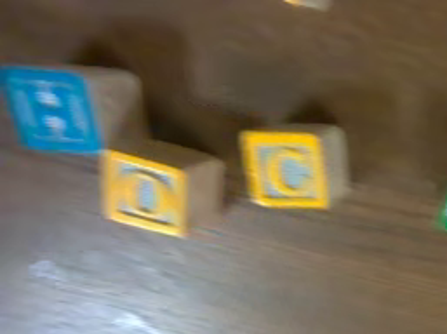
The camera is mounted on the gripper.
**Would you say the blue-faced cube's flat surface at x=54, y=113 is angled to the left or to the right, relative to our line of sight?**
left

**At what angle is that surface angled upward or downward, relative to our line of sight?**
down by 12 degrees

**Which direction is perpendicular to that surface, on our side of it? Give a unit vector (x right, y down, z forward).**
[-0.44, 0.21, -0.87]

